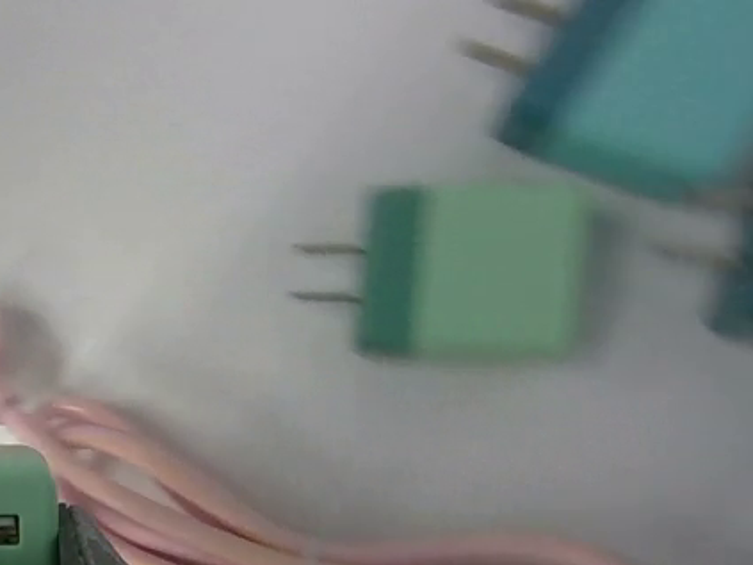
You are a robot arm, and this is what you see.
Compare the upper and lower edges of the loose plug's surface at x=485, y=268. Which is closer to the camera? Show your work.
Normal (right, down, forward): (0.00, -0.15, -0.99)
Result: lower
